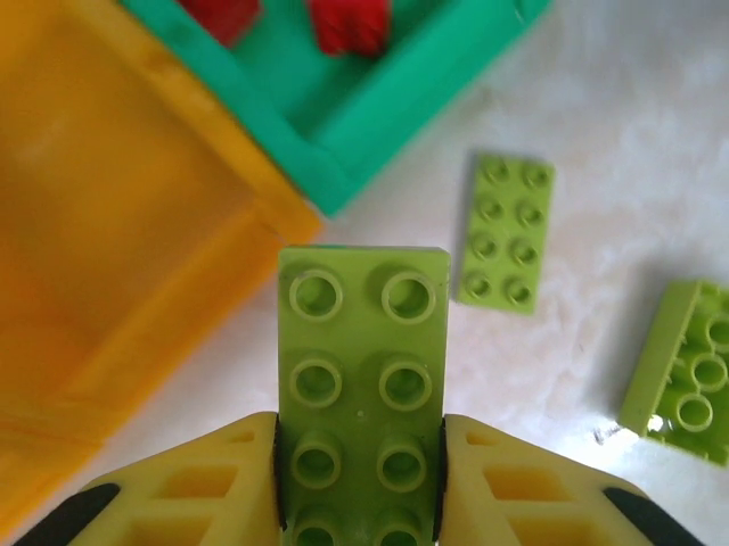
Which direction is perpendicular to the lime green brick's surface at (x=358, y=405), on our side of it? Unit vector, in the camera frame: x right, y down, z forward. [-0.02, 0.04, -1.00]
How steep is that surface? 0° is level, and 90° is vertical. 6 degrees
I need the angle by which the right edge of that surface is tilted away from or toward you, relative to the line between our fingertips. 2 degrees toward me
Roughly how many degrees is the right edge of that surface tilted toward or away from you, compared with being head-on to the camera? 2 degrees toward me
